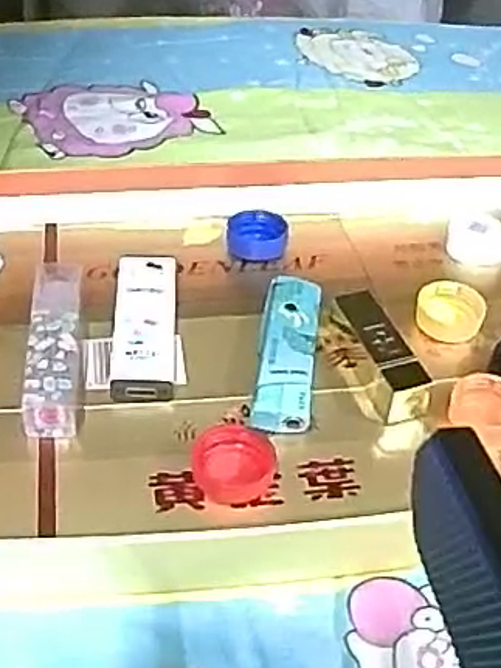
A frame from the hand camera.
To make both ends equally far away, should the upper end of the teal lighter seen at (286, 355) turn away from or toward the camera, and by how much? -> Turn it 46 degrees toward the camera.
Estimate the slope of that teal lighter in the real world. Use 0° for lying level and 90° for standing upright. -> 4 degrees.
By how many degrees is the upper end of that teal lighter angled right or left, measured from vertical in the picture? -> 6 degrees right.
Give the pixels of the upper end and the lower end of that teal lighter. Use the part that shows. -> (294, 277) and (278, 433)
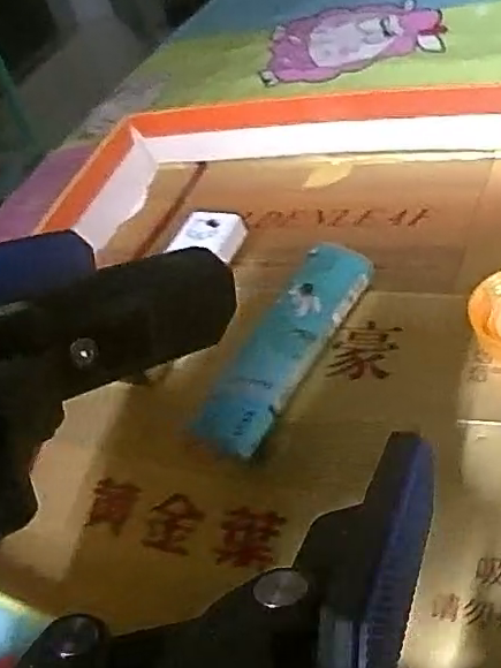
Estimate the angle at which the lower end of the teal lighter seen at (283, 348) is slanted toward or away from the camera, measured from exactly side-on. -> 21 degrees toward.
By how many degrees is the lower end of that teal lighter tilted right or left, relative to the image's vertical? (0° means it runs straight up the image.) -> 34 degrees left.
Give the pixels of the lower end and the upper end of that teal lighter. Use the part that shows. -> (216, 451) and (352, 247)
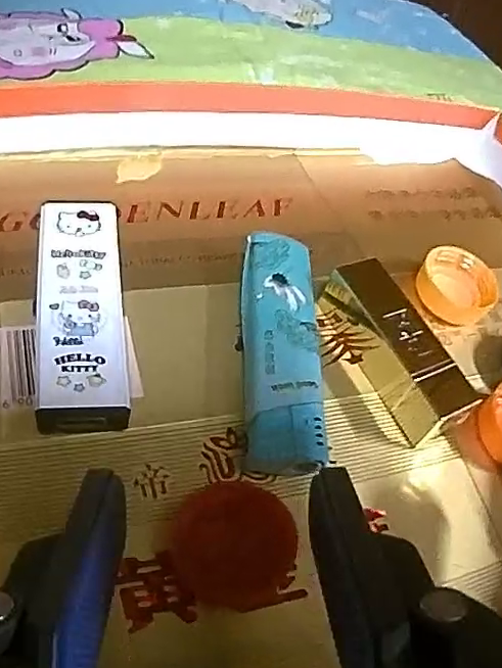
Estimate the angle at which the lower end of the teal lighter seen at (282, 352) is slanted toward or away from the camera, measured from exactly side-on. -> 37 degrees toward.
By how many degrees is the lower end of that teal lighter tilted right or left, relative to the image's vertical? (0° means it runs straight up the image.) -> 3 degrees right.
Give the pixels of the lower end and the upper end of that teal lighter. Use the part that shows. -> (287, 473) and (275, 231)
